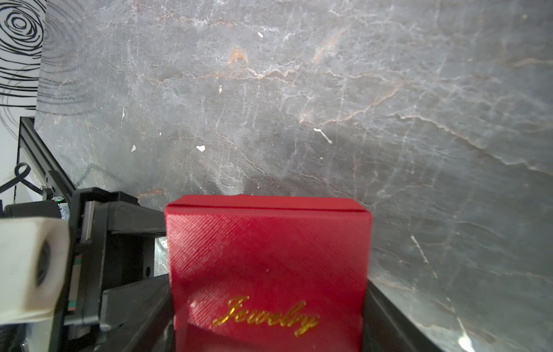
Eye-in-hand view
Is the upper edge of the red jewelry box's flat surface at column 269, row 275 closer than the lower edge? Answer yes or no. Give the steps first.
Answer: Normal (right, down, forward): x=0.02, y=0.12, z=-0.99
Result: yes
